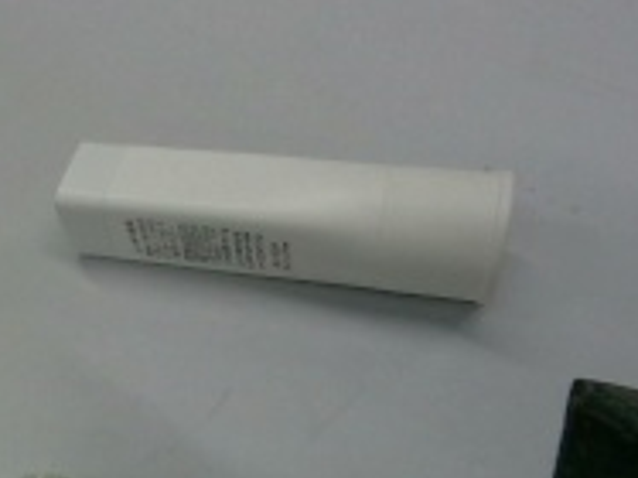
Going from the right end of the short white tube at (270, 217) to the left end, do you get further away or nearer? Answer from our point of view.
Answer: Further away
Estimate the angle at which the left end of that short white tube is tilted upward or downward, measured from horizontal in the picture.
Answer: 7 deg up
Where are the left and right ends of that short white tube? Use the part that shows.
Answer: (56, 191) and (505, 245)
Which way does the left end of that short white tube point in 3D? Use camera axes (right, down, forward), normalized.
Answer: x=-0.98, y=-0.15, z=0.15
